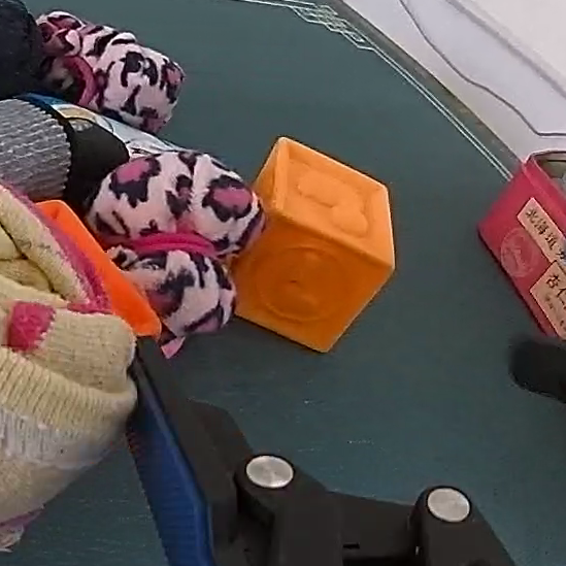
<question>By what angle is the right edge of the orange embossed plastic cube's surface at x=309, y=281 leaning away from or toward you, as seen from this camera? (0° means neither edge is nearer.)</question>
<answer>toward by 1°</answer>
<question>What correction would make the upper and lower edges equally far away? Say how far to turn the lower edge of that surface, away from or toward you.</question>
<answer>turn it toward me by 40°</answer>
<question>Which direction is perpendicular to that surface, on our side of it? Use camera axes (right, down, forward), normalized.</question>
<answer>(-0.04, 0.64, -0.77)</answer>
